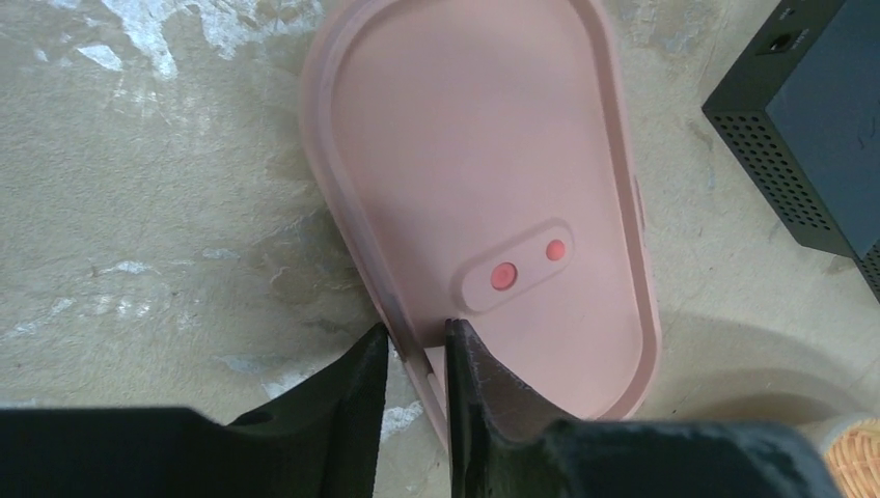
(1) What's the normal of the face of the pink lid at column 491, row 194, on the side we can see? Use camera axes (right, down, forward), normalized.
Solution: [0.35, 0.25, -0.90]
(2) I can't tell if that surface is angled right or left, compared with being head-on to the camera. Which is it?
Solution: right
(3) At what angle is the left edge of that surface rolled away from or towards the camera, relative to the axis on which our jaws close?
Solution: towards by 21 deg
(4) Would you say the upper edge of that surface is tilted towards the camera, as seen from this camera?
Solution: yes
